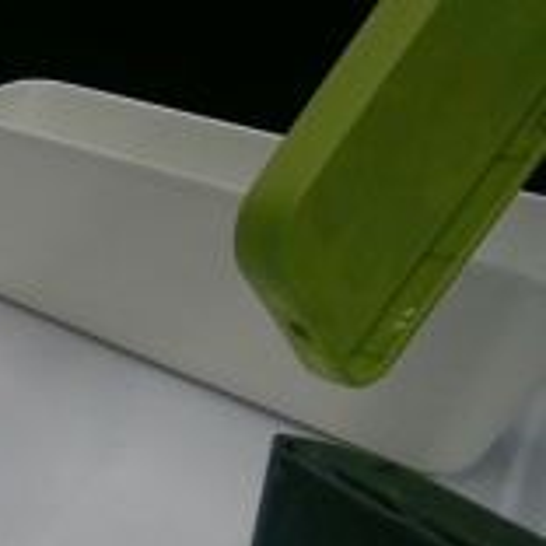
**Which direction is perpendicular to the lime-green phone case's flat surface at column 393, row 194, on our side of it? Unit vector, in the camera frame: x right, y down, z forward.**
x=0.80, y=0.20, z=-0.56

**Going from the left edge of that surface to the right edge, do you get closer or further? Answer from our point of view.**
further

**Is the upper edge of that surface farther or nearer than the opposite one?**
nearer

